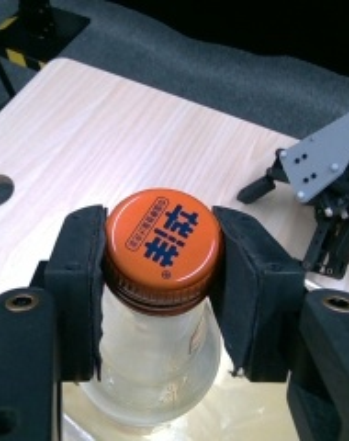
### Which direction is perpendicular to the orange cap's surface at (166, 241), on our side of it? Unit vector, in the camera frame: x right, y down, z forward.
[0.09, -0.57, -0.82]

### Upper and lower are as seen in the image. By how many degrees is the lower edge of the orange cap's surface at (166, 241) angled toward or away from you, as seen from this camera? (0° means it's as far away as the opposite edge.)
Toward me by 32°

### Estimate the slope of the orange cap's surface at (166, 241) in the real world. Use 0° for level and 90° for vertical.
6°

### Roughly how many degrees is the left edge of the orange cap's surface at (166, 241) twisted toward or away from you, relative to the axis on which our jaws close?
Away from me by 1°

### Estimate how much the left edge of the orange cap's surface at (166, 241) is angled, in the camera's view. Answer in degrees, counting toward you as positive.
5

